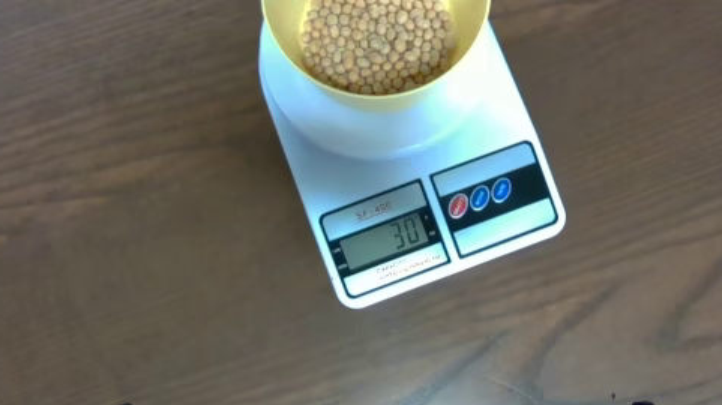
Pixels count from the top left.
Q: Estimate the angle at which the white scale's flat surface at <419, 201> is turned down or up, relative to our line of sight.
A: up by 8°
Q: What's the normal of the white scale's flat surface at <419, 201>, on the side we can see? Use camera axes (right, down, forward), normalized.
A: (-0.03, -0.14, -0.99)
